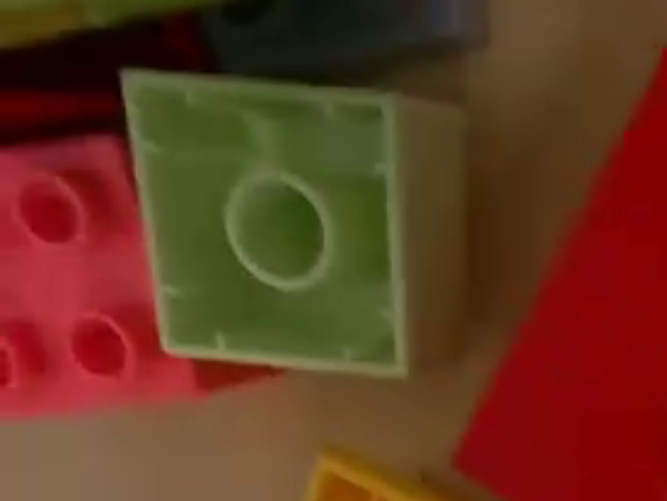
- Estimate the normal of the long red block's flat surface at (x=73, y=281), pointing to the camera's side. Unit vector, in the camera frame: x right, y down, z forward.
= (-0.52, 0.08, -0.85)
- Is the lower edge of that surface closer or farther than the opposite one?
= Farther.
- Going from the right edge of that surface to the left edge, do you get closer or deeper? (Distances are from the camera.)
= Deeper.
